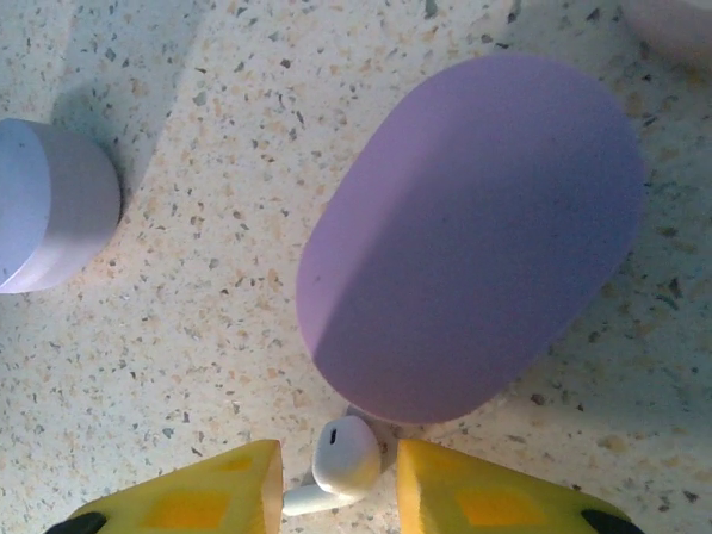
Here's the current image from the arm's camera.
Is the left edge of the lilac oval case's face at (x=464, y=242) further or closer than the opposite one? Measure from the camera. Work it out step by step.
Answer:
Normal (right, down, forward): [-0.45, 0.06, -0.89]
Result: further
